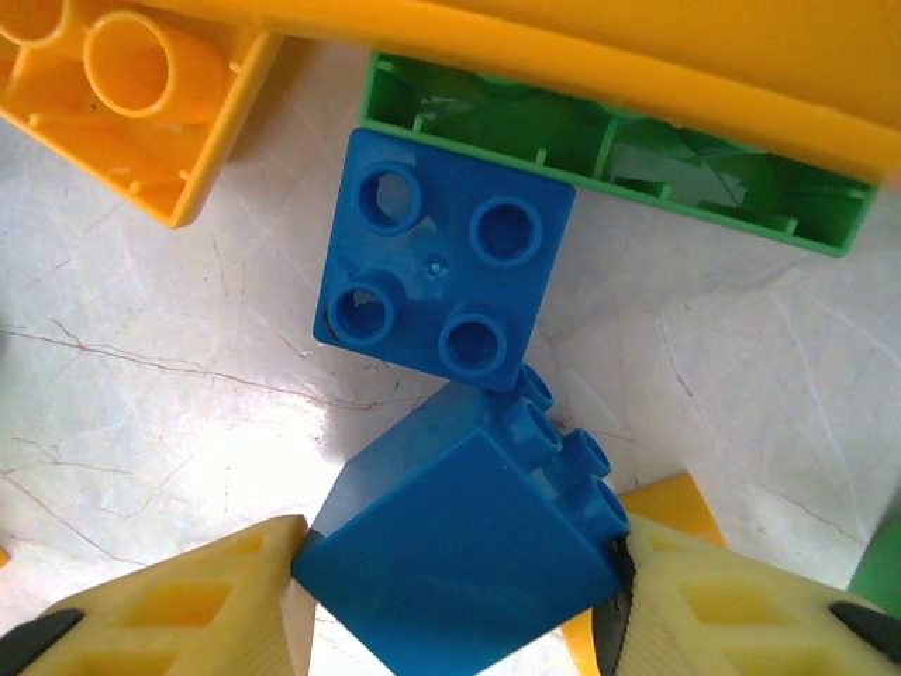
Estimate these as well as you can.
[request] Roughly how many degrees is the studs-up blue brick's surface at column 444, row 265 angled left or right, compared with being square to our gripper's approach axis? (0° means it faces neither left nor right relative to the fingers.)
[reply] 6° left
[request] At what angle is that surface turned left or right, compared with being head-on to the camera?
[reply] 7° left
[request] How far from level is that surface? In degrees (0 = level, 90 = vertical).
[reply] 1°
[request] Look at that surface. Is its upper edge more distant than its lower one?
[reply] No
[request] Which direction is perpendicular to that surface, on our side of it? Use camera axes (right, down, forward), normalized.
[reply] [-0.10, 0.30, -0.95]
